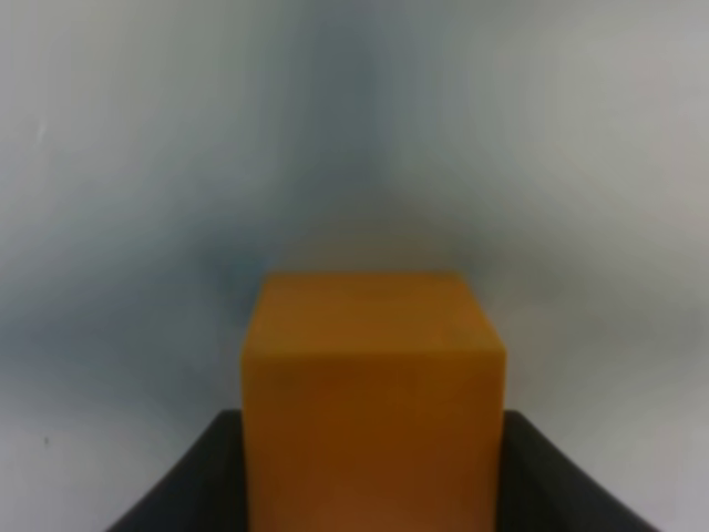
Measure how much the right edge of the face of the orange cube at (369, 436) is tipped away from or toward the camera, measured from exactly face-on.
5 degrees away
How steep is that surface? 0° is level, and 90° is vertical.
5 degrees
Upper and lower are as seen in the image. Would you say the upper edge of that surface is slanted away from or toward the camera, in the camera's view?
toward
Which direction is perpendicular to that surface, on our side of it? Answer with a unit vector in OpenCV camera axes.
(0.05, 0.20, -0.98)
